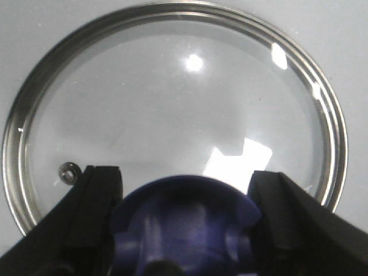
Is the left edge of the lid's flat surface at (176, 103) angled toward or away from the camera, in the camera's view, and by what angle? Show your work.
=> Normal (right, down, forward): x=0.05, y=0.35, z=-0.94
Result: Toward the camera by 1°
